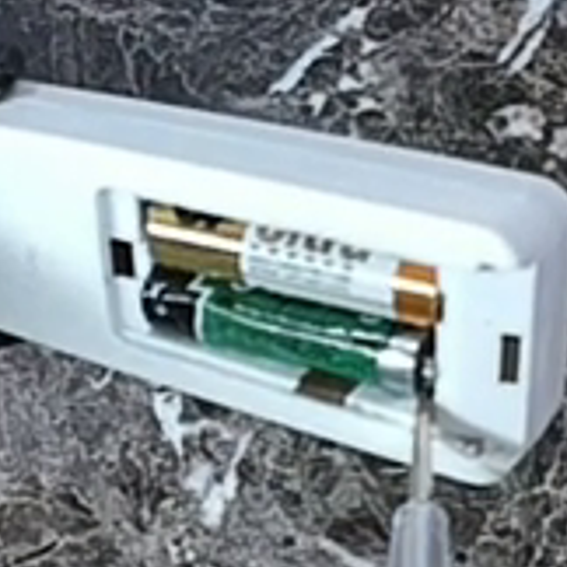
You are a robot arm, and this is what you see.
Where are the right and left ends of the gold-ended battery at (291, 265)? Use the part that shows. (444, 297) and (139, 234)
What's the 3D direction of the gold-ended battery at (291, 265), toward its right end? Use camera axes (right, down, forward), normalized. x=0.85, y=0.18, z=-0.50
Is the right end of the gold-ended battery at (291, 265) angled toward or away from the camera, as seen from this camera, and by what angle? 30 degrees toward.
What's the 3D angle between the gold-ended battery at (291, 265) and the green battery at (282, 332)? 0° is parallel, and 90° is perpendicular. 2 degrees.
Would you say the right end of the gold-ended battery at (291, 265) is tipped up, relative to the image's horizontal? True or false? False.
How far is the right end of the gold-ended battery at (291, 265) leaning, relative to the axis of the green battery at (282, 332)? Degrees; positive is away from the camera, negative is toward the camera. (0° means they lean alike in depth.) -1
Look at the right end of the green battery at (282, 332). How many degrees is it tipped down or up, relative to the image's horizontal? 15 degrees down.
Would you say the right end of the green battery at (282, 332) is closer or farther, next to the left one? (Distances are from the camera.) Closer.
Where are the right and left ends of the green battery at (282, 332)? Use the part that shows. (421, 368) and (142, 295)
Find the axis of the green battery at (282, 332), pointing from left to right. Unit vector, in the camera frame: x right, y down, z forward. x=0.85, y=0.21, z=-0.48
